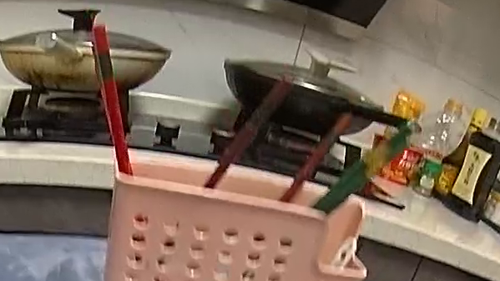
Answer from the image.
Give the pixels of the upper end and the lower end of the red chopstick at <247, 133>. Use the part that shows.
<289, 79> and <206, 189>
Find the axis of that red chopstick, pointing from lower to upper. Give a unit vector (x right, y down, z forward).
[0.56, -0.81, -0.15]
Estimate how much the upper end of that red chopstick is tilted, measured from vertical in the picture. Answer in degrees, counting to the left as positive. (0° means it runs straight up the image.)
-37
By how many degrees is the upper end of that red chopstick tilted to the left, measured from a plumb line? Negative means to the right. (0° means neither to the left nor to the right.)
-20
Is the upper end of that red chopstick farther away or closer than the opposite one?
Closer.
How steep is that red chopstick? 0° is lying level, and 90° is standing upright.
70°.
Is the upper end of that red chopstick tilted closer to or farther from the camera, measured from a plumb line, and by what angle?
1° closer to the camera.
